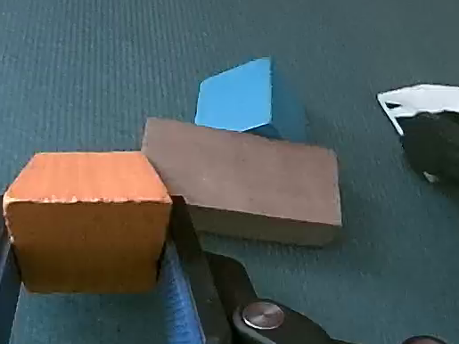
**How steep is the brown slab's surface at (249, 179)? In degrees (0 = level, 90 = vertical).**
9 degrees.

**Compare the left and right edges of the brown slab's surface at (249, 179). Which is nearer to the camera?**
The left edge.

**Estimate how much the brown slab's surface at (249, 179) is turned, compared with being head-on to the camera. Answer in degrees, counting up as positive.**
25

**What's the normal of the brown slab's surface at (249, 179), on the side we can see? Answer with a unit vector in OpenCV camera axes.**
[0.26, -0.42, -0.87]

